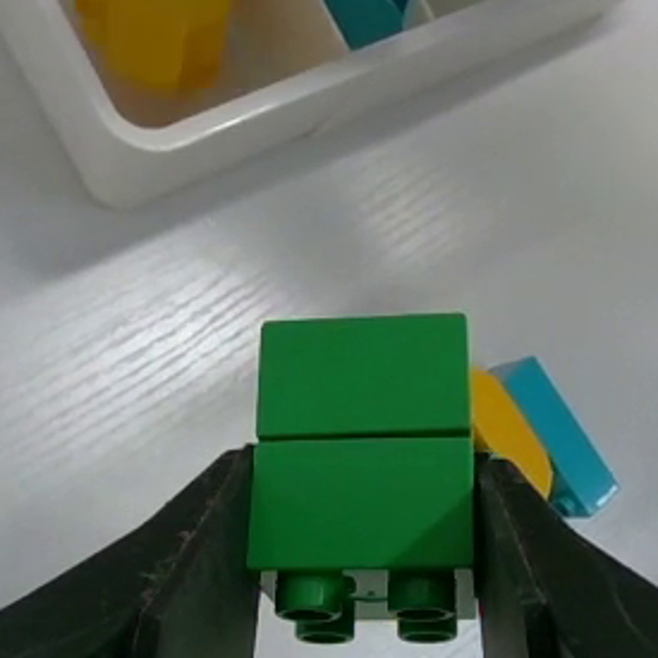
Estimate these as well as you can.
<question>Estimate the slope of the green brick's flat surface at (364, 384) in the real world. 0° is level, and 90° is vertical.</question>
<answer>35°</answer>
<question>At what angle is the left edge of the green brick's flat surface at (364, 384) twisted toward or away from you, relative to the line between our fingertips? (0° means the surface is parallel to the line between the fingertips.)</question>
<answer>Away by 6°</answer>
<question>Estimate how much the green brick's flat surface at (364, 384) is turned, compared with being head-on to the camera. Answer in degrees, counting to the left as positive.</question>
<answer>9</answer>
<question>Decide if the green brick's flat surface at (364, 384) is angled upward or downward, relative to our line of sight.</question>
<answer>Up</answer>
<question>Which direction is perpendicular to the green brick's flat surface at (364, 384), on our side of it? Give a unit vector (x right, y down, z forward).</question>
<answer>(-0.18, -0.46, -0.87)</answer>
